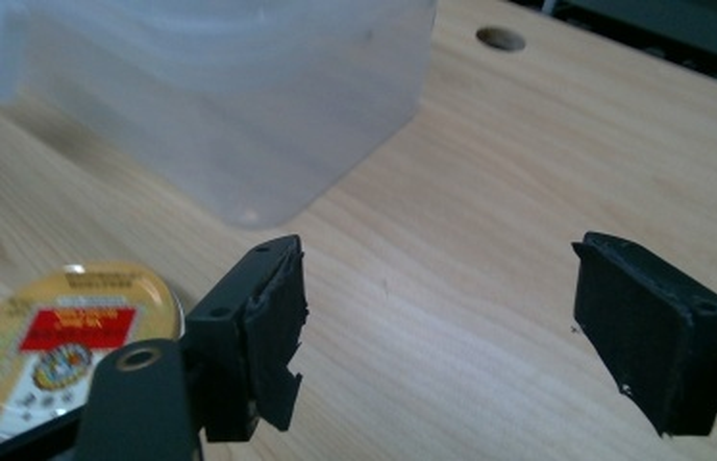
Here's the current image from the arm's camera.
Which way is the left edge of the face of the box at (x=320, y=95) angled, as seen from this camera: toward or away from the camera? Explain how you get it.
Normal (right, down, forward): (0.76, 0.50, -0.42)
Result: Toward the camera
